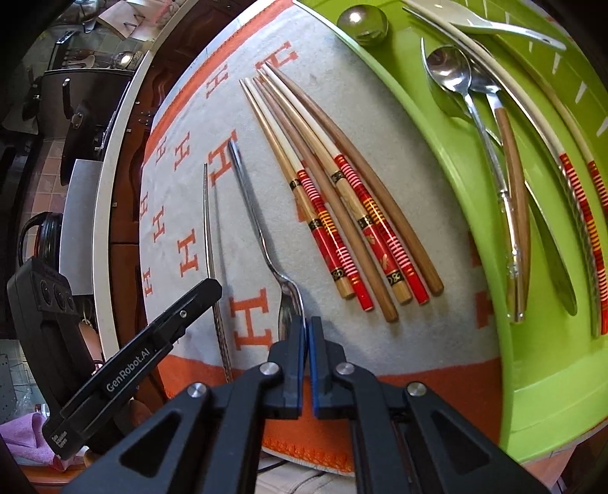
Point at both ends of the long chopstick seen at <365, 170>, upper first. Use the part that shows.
<269, 63> and <440, 294>

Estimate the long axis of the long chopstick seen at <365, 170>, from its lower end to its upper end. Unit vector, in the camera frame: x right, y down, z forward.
x=-0.40, y=-0.85, z=0.35

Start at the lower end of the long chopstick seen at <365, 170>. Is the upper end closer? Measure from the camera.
No.

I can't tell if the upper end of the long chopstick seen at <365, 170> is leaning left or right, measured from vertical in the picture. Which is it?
Left.

